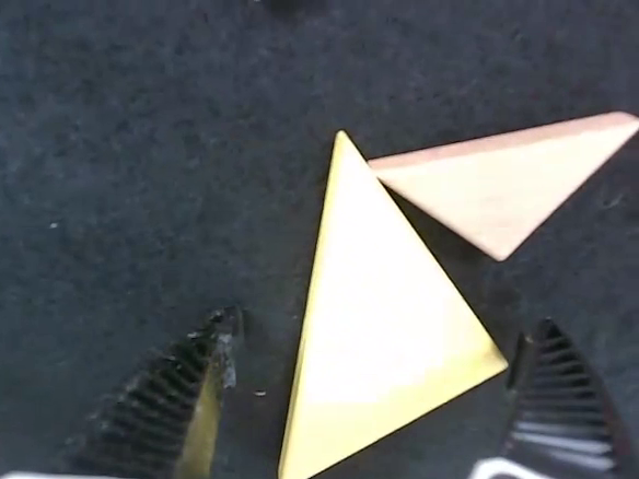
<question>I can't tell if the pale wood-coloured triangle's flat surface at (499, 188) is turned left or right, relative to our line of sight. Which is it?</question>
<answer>Right.</answer>
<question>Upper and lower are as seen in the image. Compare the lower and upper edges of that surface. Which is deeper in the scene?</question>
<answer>The lower edge.</answer>
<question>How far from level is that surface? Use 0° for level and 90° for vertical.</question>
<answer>3°.</answer>
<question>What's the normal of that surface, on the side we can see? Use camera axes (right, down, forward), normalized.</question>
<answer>[0.15, 0.39, -0.91]</answer>
